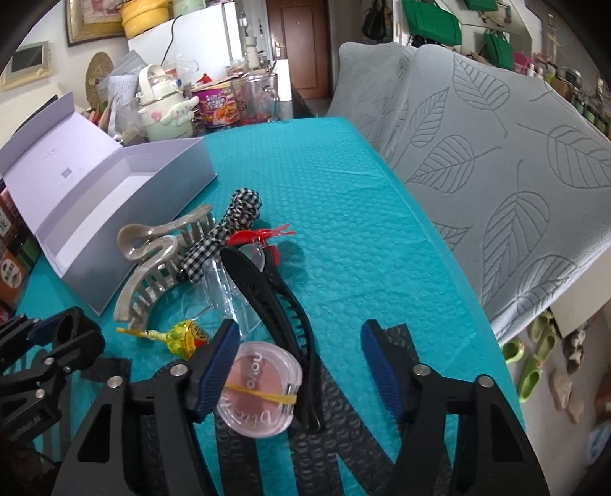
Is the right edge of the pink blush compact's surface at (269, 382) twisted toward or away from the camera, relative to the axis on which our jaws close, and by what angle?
15° toward the camera.
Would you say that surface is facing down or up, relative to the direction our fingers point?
Up.
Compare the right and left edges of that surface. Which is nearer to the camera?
The right edge.
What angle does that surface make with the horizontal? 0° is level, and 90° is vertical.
14°.
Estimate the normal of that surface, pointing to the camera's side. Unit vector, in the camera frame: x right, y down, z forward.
[-0.24, -0.51, -0.83]
